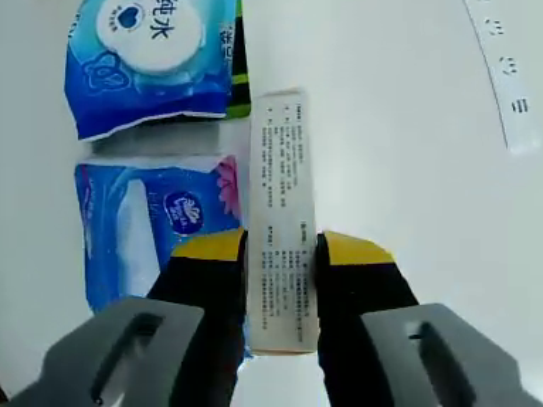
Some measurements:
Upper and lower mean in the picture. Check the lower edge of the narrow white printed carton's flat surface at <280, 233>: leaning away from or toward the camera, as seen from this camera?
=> Toward
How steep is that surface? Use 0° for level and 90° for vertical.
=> 21 degrees
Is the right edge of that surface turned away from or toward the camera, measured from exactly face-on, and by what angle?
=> Toward by 6 degrees
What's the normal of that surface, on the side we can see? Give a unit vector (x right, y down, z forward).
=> x=-0.14, y=-0.25, z=-0.96
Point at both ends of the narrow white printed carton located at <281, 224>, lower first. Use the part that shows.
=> <283, 355> and <280, 90>
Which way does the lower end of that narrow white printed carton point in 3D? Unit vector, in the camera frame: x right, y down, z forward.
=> x=0.00, y=0.97, z=-0.25
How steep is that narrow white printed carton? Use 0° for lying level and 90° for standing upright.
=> 18 degrees
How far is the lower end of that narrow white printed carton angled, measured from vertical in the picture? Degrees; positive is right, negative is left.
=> 1
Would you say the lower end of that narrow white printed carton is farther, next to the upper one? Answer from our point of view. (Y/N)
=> N
